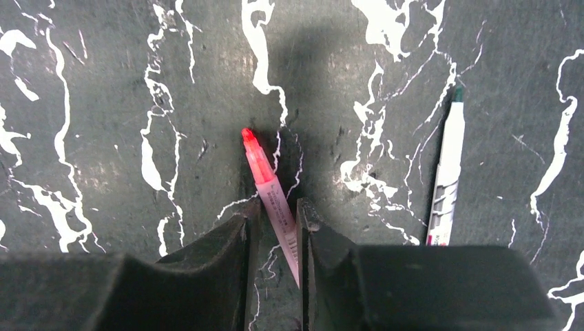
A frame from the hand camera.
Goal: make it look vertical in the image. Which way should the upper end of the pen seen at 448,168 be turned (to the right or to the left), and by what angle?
Turn it 7 degrees to the left.

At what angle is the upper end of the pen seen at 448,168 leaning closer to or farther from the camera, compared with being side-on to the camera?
13 degrees closer to the camera.

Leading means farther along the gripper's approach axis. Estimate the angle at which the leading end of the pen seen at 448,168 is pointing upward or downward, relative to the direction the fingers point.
54 degrees upward.

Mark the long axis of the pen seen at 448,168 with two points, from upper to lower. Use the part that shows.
459,87 and 438,247

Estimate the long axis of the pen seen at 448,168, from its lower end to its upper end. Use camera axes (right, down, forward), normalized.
(0.00, -0.97, -0.24)

